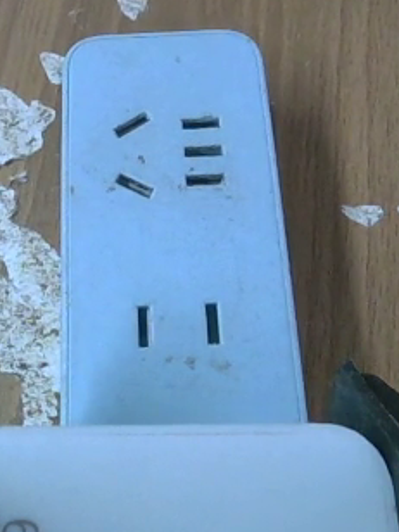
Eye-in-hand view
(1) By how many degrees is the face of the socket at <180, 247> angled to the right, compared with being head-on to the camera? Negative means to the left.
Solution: -2
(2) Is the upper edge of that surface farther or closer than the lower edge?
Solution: farther
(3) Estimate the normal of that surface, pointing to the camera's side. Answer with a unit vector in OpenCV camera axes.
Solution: (-0.01, -0.26, -0.96)
